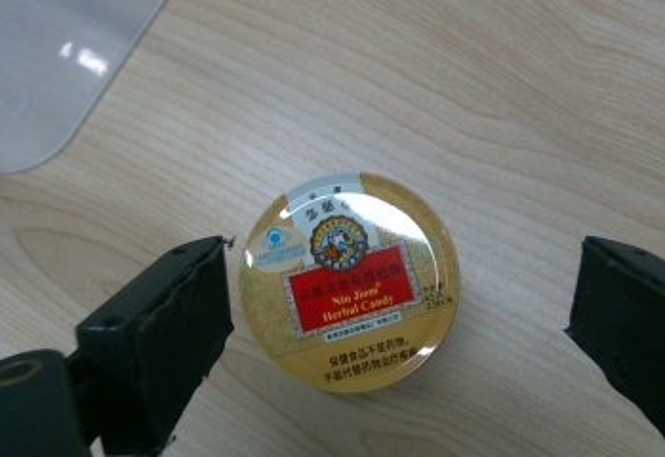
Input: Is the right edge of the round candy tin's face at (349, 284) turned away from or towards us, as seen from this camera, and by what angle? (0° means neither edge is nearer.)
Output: 1 degree towards us.
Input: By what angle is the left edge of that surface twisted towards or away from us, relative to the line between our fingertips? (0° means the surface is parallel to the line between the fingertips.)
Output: 1 degree towards us.
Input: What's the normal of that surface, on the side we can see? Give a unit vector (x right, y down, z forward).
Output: x=-0.06, y=-0.16, z=-0.99
